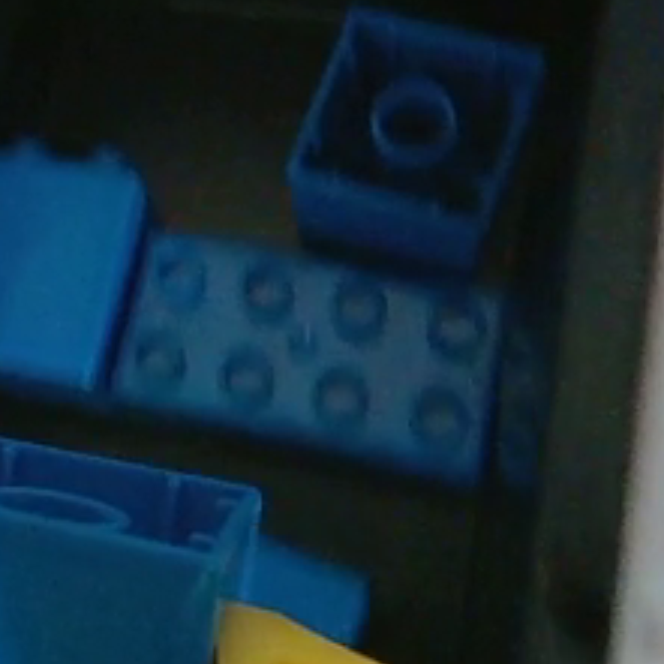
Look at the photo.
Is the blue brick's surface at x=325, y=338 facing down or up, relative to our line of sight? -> Up.
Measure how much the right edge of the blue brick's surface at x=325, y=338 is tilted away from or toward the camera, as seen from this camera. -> 3 degrees toward.
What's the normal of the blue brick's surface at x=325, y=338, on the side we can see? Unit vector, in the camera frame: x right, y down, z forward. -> x=-0.04, y=-0.22, z=-0.98
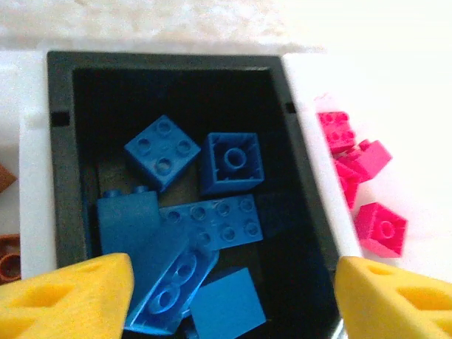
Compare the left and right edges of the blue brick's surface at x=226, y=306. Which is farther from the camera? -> Right.
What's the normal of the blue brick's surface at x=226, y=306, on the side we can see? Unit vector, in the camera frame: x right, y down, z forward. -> x=0.30, y=-0.30, z=-0.91
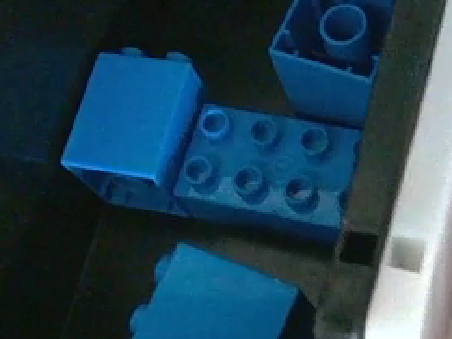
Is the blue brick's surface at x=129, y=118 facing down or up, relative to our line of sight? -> Up.
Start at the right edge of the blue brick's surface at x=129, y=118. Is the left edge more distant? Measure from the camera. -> Yes.
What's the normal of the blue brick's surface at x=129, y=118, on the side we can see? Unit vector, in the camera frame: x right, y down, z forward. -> x=-0.25, y=-0.41, z=-0.88
